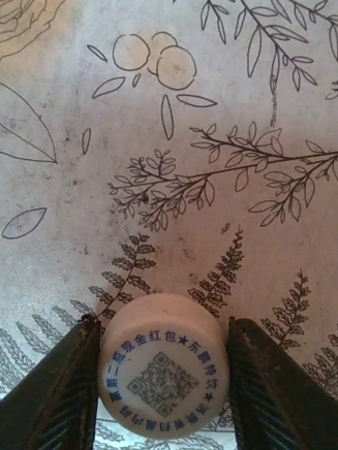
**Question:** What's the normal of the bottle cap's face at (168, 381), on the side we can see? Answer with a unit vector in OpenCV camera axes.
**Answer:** x=0.00, y=0.22, z=-0.97

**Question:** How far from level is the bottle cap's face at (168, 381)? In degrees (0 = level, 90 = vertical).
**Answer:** 2 degrees

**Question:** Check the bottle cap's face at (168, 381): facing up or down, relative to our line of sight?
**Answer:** down

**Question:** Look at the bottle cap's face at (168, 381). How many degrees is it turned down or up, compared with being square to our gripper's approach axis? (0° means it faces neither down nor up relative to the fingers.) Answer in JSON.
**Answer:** {"direction": "up", "degrees": 17}

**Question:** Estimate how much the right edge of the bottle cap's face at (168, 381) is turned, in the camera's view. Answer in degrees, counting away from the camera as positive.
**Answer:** 0

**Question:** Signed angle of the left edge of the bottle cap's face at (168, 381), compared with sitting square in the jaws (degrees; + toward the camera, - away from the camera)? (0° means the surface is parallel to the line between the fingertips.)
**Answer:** -1

